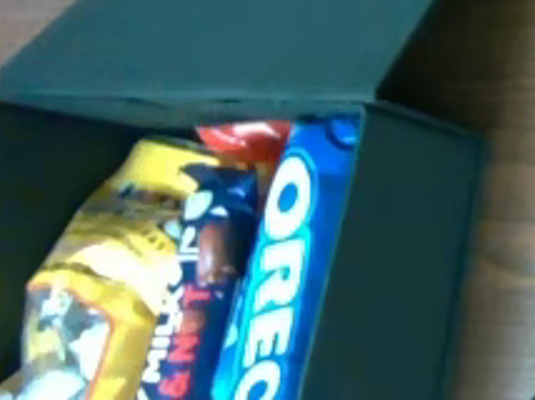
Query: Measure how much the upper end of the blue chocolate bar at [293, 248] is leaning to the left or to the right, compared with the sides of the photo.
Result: 14 deg to the right
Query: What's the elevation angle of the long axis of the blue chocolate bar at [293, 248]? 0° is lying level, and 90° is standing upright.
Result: 5 deg
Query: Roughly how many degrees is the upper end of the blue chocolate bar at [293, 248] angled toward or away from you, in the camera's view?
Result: 6 deg away from me
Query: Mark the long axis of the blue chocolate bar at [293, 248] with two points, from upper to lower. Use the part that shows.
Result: [327, 114] and [255, 399]
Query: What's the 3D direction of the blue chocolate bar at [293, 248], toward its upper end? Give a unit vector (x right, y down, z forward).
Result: x=0.18, y=-0.97, z=0.15
